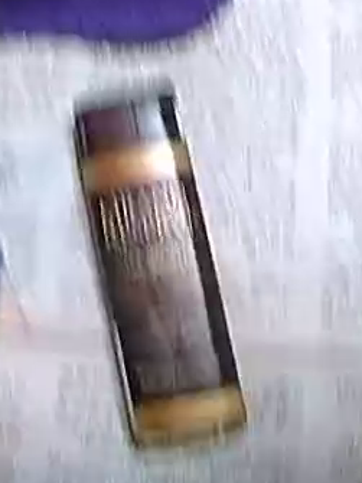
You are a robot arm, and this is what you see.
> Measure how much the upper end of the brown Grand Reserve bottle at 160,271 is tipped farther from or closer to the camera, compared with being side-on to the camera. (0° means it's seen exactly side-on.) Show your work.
Ends: upper 125,97; lower 195,442
Axis, lower to upper (right, down, forward): [-0.20, -0.97, 0.14]
Result: 7 deg farther.
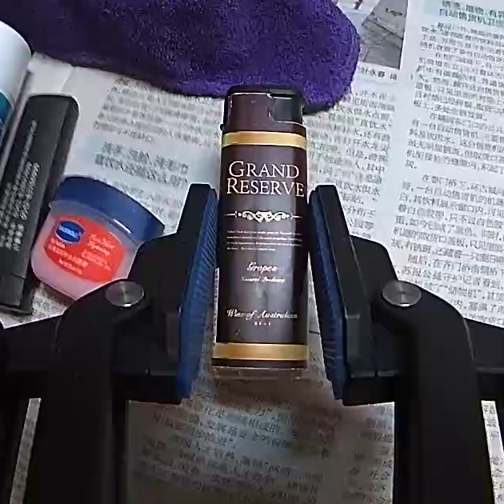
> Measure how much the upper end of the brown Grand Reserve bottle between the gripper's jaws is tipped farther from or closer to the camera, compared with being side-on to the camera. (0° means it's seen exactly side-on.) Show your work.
Ends: upper 266,86; lower 258,376
Axis, lower to upper (right, down, forward): [0.04, -0.98, 0.20]
Result: 15 deg farther.
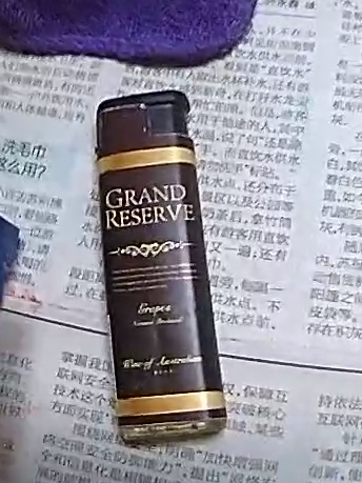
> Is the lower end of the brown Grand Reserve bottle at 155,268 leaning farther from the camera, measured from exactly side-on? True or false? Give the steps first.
Ends: lower 177,442; upper 140,92
Axis, upper to lower (right, down, forward): [0.10, 0.96, -0.27]
Result: False.
